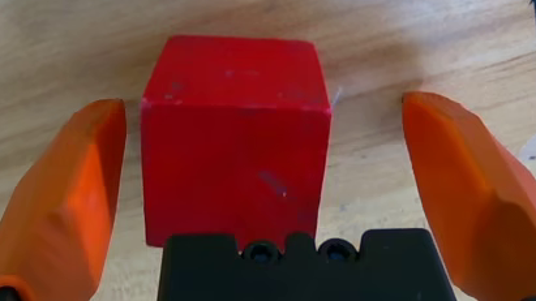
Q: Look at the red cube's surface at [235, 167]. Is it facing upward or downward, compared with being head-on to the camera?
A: Downward
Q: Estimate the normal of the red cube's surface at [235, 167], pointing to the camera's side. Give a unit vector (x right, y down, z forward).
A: x=0.02, y=0.52, z=-0.86
